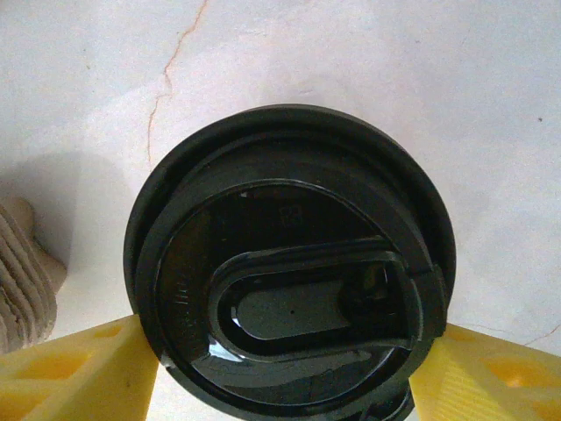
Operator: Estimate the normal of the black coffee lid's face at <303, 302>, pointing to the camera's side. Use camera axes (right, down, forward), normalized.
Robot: x=-0.10, y=0.27, z=-0.96
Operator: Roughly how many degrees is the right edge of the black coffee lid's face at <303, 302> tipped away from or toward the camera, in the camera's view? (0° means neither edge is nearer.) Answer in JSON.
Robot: {"direction": "toward", "degrees": 3}
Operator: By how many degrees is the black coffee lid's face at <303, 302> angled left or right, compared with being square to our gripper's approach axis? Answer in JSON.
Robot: {"direction": "left", "degrees": 5}
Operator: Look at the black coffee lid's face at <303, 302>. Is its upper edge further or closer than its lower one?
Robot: Closer
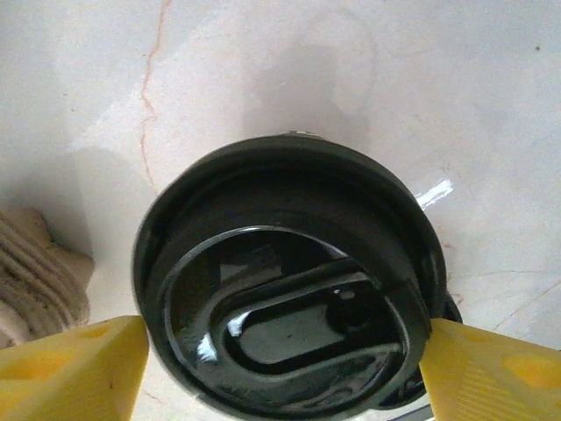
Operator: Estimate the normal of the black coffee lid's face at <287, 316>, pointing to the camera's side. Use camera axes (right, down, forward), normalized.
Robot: x=-0.10, y=0.38, z=-0.92
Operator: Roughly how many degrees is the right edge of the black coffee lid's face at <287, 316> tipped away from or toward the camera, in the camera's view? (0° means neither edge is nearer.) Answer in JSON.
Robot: {"direction": "toward", "degrees": 6}
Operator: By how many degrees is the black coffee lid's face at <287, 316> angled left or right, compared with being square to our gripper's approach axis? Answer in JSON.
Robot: {"direction": "left", "degrees": 5}
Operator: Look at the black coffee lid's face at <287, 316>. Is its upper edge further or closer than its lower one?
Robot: Closer
